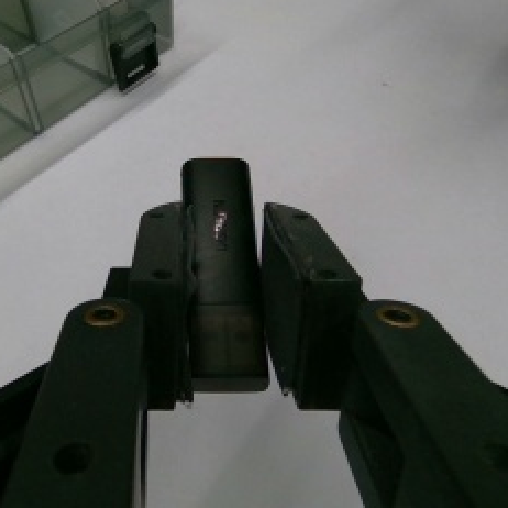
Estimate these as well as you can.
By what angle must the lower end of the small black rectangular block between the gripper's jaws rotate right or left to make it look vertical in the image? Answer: turn it left by 5 degrees
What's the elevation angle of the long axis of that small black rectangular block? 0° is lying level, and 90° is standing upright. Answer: 9 degrees
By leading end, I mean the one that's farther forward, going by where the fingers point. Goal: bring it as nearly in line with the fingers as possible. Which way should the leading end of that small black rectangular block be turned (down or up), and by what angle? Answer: turn it down by 46 degrees
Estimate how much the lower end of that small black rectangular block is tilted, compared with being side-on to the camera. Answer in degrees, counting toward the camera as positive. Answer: 24
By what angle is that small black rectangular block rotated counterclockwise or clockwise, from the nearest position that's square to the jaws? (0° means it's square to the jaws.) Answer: counterclockwise by 4 degrees
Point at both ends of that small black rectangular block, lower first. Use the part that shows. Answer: 232,392 and 213,157
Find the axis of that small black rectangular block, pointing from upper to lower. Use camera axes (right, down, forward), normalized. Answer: [0.10, 0.90, -0.42]
